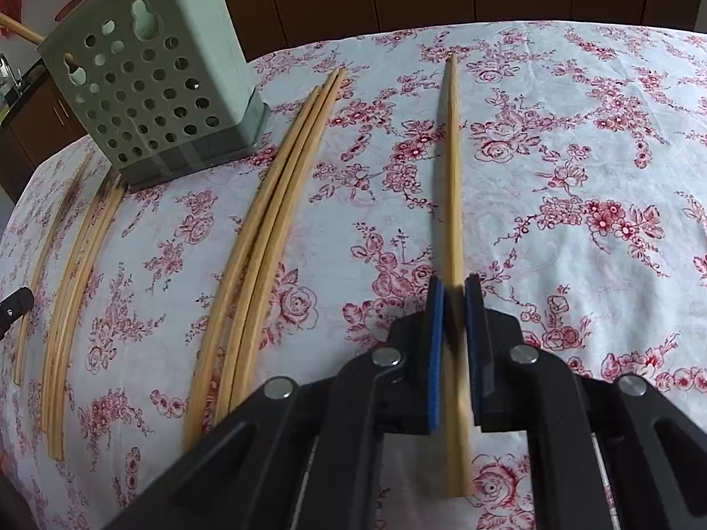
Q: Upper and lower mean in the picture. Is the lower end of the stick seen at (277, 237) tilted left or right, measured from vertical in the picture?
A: left
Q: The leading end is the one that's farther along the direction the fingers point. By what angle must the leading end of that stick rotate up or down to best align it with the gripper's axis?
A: turn it 36 degrees down
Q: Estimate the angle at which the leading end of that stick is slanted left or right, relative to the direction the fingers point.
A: 1 degree left
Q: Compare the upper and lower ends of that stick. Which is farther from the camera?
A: upper
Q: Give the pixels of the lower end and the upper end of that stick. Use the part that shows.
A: (239, 411) and (344, 69)
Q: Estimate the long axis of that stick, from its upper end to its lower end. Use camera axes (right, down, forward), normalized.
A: x=-0.15, y=0.87, z=-0.47
